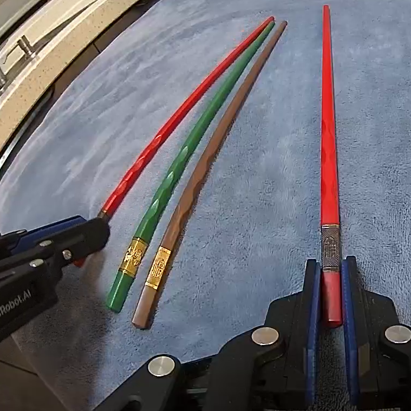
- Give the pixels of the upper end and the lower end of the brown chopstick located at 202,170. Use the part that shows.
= 285,21 and 138,327
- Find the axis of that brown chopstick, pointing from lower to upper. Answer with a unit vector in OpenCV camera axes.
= (0.37, -0.84, 0.39)
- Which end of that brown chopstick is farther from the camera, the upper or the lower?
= upper
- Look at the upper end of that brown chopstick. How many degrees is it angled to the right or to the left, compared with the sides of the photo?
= 26 deg right
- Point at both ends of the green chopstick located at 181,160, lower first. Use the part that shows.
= 112,310 and 272,21
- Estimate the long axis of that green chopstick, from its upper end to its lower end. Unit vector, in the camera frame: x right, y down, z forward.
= (-0.39, 0.84, -0.37)
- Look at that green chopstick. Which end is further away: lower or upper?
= upper
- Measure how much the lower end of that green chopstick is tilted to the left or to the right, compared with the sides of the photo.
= 29 deg left
